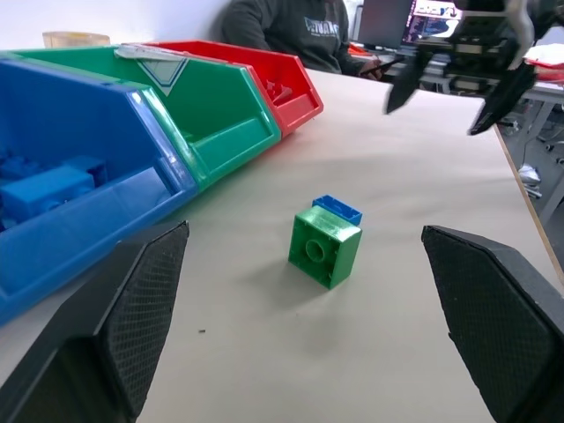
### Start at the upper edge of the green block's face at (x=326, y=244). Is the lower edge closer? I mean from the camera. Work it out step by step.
Normal (right, down, forward): x=-0.69, y=0.34, z=-0.64
Result: No

